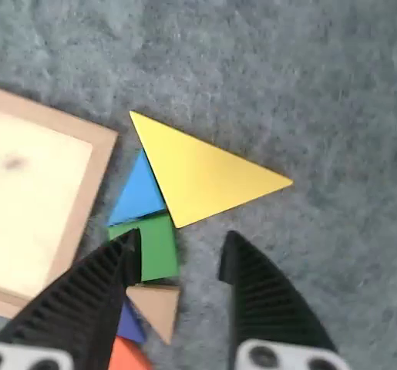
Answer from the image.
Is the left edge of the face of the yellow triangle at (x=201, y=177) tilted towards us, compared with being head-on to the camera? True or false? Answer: true
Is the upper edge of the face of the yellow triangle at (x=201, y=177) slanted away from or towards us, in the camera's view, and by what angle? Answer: 13° towards us
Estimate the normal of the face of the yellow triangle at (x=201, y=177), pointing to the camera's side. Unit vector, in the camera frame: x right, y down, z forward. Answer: (0.13, 0.24, -0.96)
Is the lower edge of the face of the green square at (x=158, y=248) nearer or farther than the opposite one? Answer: farther
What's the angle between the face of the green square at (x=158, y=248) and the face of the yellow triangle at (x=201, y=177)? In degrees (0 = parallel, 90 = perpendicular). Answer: 3°
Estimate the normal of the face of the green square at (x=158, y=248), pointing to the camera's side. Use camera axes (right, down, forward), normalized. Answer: (0.08, 0.24, -0.97)
